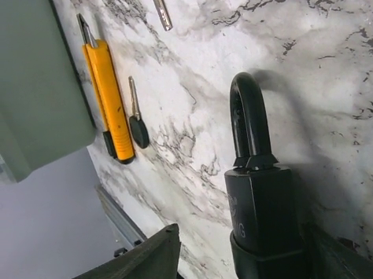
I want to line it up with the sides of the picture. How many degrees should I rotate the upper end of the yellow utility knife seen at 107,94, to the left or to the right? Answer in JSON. {"turn": "right", "degrees": 14}
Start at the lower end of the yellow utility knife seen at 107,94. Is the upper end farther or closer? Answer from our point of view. Closer.
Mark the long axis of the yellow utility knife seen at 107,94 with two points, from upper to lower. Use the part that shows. 87,14 and 125,164
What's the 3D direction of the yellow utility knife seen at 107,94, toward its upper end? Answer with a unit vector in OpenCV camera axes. [-0.07, -0.87, -0.49]
